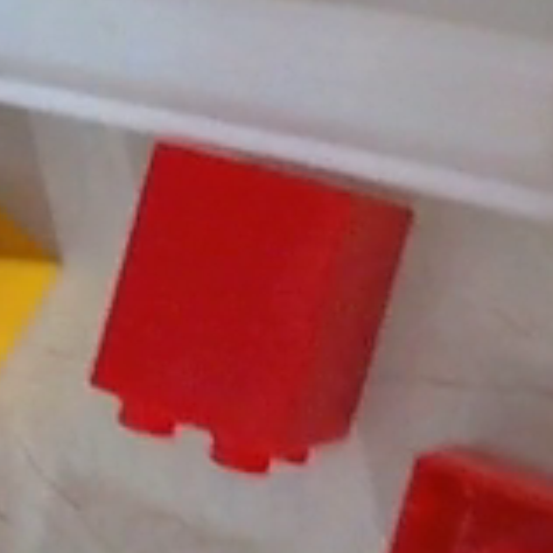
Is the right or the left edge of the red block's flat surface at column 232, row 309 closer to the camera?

the right edge

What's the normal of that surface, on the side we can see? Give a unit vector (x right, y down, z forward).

[-0.37, -0.03, -0.93]

